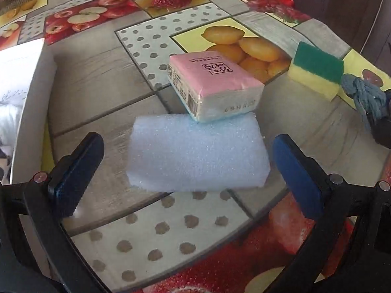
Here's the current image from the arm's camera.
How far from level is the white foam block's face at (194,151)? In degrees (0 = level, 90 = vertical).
0°.
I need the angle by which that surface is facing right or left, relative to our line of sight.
Right by 3°.
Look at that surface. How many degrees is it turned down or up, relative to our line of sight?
Up by 24°.
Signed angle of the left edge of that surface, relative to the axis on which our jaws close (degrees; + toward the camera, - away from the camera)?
0
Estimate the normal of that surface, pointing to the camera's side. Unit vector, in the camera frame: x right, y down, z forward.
(0.05, -0.43, -0.90)
